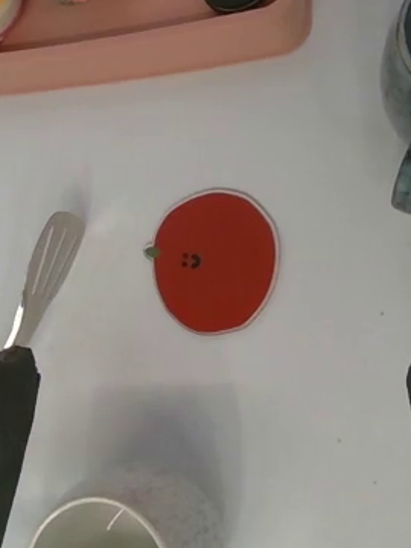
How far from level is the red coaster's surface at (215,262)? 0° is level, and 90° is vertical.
1 deg.
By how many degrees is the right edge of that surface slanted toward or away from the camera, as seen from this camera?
Toward by 16 deg.
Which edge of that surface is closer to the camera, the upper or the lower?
Lower.
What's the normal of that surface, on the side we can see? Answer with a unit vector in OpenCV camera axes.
(-0.28, -0.17, -0.94)
